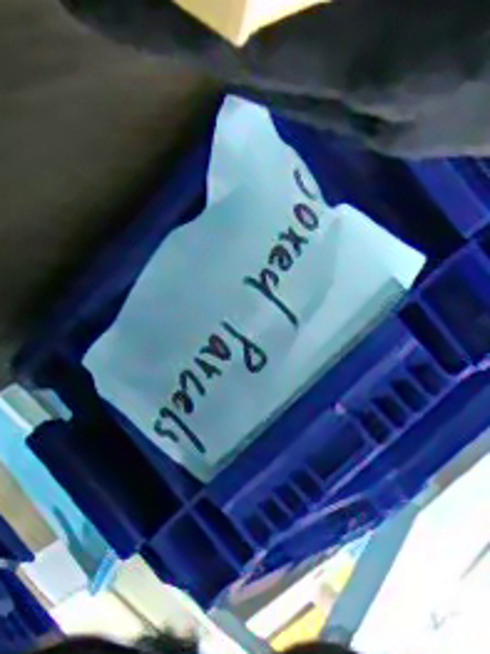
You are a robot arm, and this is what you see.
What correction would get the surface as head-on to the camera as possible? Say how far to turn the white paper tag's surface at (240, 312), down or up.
Turn it up by 11 degrees.

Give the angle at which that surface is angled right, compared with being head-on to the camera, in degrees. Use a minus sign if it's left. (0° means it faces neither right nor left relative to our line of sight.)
-21

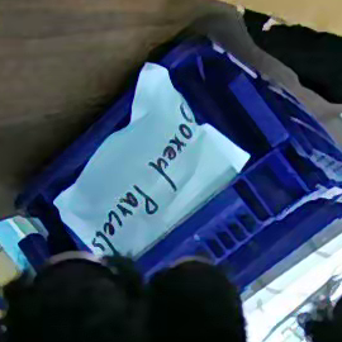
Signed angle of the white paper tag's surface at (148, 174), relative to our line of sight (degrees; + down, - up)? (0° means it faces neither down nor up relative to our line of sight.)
7

